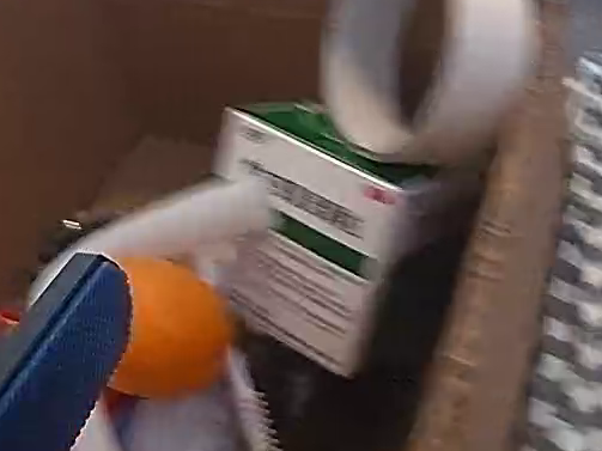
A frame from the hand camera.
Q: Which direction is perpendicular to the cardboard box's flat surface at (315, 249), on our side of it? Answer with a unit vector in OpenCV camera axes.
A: (-0.50, 0.11, -0.86)
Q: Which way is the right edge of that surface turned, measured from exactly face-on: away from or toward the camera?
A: Toward the camera
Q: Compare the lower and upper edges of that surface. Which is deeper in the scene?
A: The lower edge
